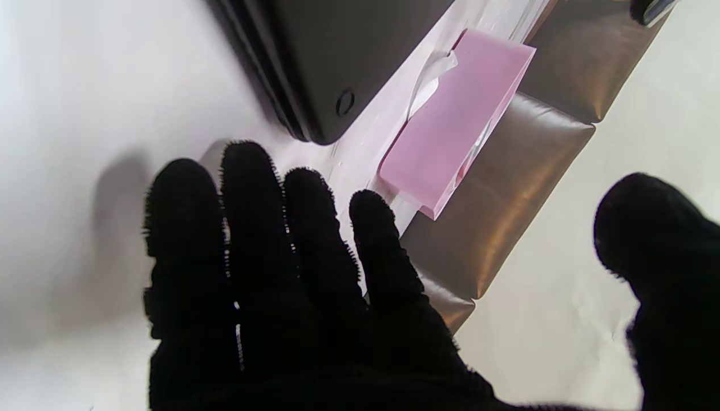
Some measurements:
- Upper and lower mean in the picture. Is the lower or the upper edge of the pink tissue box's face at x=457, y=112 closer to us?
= lower
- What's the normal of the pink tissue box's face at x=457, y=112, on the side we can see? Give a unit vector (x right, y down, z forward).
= (-0.29, -0.17, -0.94)
